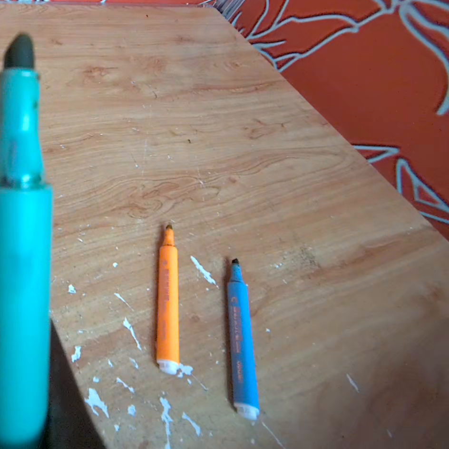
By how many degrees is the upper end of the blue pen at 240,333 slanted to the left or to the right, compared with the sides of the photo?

To the left by 5 deg

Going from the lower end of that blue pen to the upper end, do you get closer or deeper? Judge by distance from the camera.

Deeper

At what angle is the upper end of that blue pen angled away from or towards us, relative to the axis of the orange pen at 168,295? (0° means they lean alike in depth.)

Away from us by 3 deg

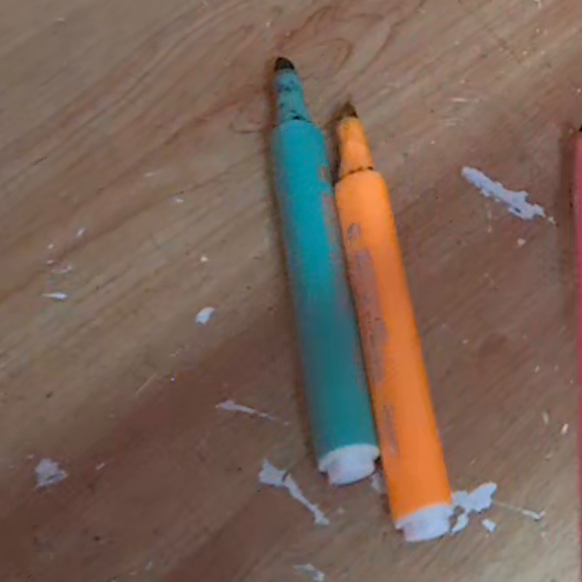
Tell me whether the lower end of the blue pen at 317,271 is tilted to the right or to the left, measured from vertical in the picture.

To the right

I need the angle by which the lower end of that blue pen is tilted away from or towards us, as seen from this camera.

Towards us by 25 deg

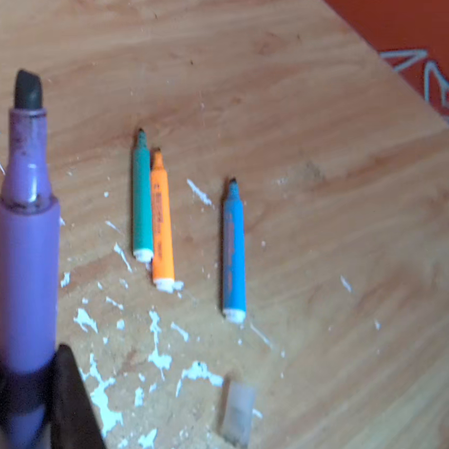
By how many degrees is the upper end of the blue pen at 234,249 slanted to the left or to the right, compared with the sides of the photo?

To the left by 1 deg

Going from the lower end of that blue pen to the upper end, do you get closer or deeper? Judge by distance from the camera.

Deeper

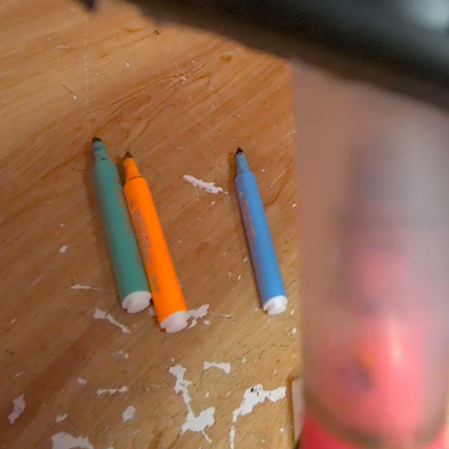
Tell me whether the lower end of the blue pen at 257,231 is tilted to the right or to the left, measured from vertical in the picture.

To the right

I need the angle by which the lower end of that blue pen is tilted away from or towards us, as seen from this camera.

Towards us by 31 deg

